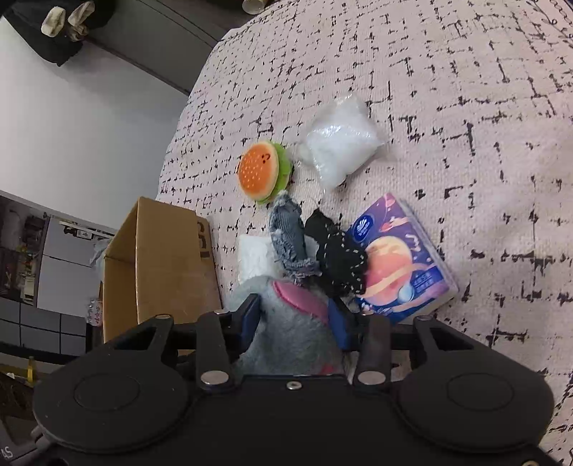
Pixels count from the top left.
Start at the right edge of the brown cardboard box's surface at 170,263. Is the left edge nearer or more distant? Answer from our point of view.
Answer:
Nearer.
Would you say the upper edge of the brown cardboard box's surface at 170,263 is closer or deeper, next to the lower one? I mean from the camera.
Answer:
Deeper.
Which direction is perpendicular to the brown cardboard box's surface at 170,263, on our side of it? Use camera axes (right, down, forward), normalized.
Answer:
[0.69, -0.51, -0.51]
